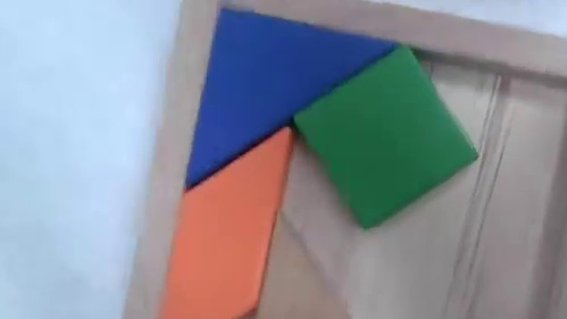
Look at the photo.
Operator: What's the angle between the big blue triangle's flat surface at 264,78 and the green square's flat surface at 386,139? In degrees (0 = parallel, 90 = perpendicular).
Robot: 1 deg
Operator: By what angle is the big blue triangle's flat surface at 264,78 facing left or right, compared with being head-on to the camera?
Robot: 16 deg left
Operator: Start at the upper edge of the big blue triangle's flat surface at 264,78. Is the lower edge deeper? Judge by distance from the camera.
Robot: no
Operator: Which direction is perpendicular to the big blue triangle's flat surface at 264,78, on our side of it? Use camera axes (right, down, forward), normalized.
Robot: x=-0.24, y=-0.25, z=-0.94
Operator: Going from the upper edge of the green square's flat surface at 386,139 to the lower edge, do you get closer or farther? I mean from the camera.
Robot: closer
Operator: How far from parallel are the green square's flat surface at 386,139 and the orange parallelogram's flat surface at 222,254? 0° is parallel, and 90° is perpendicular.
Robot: 1 deg
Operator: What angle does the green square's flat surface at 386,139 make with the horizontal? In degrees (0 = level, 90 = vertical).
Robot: 2 deg
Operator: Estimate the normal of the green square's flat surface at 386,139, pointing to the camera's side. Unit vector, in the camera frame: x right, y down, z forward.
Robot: x=-0.22, y=-0.24, z=-0.94
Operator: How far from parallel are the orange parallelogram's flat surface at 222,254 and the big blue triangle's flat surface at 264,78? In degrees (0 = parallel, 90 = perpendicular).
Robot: 1 deg
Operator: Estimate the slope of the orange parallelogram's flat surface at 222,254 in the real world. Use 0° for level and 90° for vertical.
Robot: 1 deg
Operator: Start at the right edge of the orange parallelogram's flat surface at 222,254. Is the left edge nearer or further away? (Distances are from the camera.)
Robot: further away
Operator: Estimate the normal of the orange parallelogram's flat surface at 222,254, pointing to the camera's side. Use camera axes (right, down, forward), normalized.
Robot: x=-0.22, y=-0.26, z=-0.94
